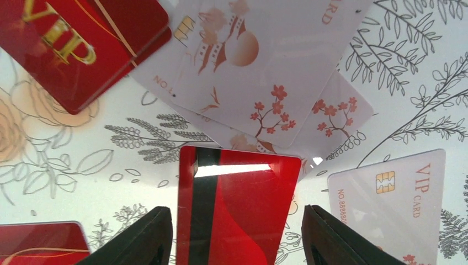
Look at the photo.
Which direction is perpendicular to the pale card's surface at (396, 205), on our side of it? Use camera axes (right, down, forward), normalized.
x=0.02, y=0.37, z=-0.93
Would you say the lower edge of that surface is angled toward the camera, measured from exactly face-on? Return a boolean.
false
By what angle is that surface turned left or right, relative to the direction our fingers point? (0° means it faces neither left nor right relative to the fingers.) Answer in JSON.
{"direction": "right", "degrees": 3}
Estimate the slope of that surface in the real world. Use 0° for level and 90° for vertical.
0°
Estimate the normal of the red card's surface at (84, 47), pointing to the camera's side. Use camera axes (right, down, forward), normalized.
x=0.01, y=0.37, z=-0.93
